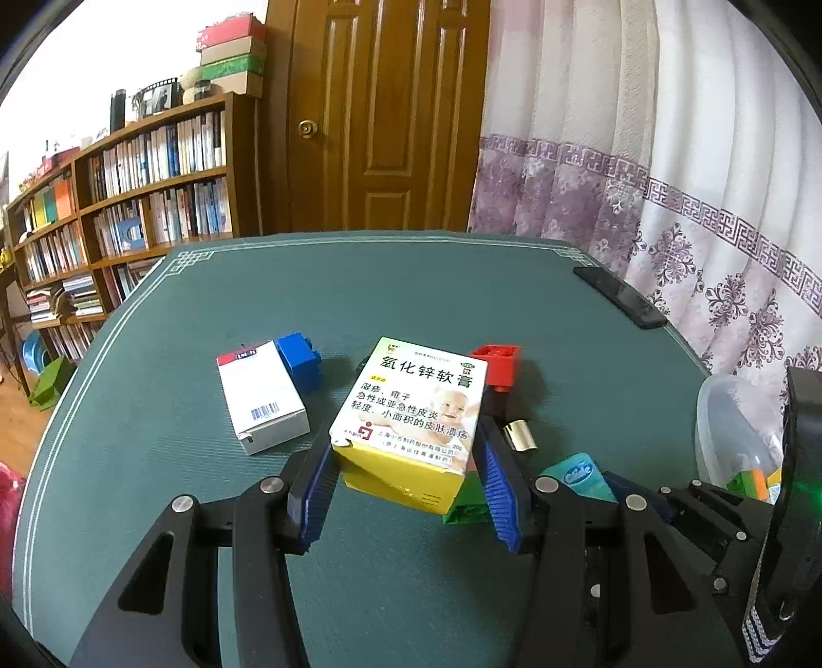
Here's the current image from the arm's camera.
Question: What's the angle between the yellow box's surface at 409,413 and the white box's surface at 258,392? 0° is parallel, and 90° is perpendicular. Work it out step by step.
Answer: Normal (right, down, forward): [0.05, -0.73, -0.68]
Other normal: [0.08, -0.78, -0.62]
Result: 5°

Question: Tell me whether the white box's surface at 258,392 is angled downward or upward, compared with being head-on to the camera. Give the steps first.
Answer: Normal (right, down, forward): [0.08, -0.78, -0.62]
Result: Up

